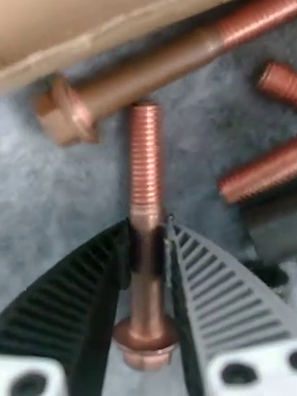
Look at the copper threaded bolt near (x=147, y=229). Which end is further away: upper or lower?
The lower end

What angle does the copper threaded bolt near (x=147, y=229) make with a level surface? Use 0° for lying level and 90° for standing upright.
7 degrees

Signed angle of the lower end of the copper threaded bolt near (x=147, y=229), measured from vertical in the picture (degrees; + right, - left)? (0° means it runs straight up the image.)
0

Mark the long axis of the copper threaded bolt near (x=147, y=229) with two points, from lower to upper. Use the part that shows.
(x=147, y=370) and (x=146, y=102)

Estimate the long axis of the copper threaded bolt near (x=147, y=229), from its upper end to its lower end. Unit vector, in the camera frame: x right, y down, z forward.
x=0.00, y=0.98, z=0.19

